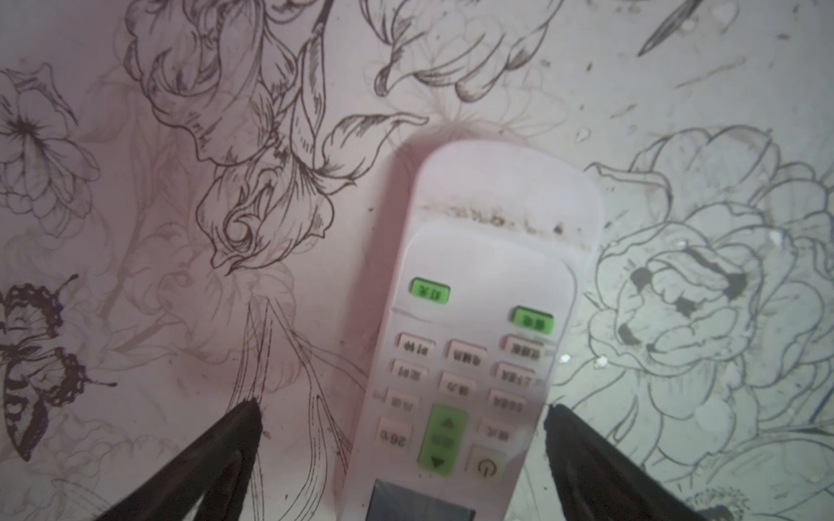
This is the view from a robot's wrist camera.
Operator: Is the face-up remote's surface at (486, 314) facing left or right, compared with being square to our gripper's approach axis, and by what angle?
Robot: 6° left
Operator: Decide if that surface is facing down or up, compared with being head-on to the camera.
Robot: down
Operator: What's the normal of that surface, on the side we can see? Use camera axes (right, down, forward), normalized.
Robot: [-0.04, 0.16, -0.99]
